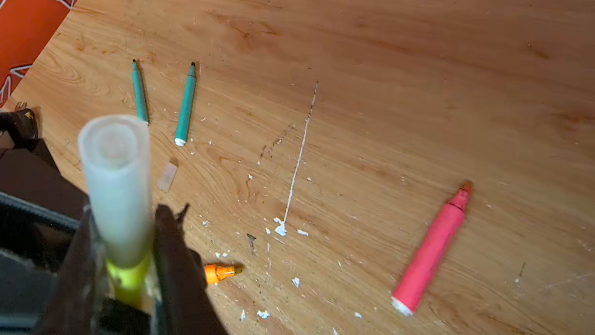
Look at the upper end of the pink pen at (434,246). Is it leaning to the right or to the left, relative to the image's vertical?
right
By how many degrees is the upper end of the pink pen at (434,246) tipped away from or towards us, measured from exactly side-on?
13 deg away
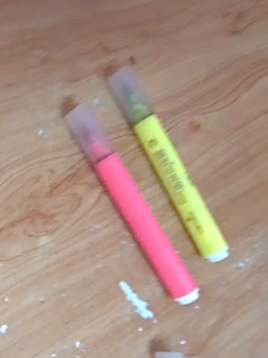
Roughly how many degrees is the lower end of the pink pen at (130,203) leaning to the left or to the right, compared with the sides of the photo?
31 deg right
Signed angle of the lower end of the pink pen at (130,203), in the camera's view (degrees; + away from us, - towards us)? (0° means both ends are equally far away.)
3
